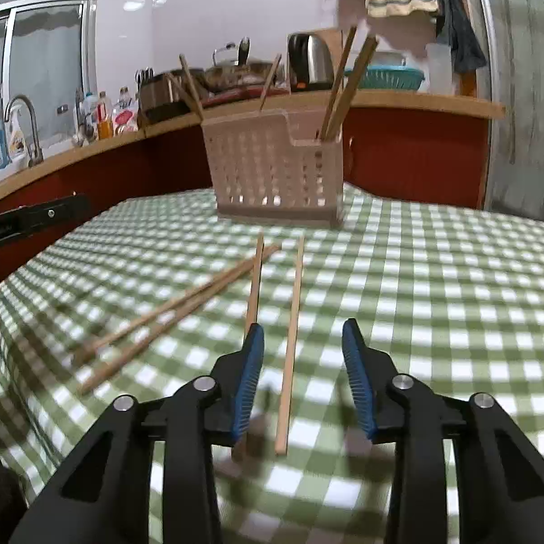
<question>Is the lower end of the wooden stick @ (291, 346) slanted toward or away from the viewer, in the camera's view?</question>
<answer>Toward</answer>
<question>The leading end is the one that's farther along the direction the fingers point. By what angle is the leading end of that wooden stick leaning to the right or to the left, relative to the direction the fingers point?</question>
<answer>3 degrees right</answer>
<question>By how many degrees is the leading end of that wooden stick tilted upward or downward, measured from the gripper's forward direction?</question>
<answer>15 degrees up</answer>
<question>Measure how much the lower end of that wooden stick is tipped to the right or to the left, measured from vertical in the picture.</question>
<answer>6 degrees left</answer>
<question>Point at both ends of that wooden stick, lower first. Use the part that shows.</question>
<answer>(280, 455) and (302, 236)</answer>
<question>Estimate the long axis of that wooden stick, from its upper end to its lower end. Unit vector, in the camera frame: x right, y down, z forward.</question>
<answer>x=-0.14, y=0.53, z=-0.84</answer>
